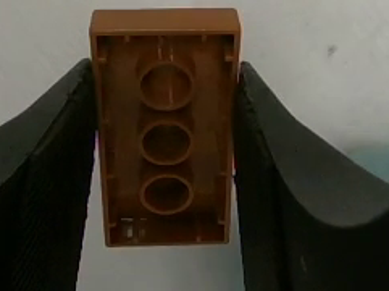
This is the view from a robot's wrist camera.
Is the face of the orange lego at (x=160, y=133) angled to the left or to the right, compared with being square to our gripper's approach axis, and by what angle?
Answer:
3° right.
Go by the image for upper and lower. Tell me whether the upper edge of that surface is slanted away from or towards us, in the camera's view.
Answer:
Towards.
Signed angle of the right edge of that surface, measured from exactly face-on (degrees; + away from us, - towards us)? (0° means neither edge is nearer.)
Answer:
1
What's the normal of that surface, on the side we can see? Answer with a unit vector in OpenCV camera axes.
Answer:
(0.05, 0.63, -0.77)
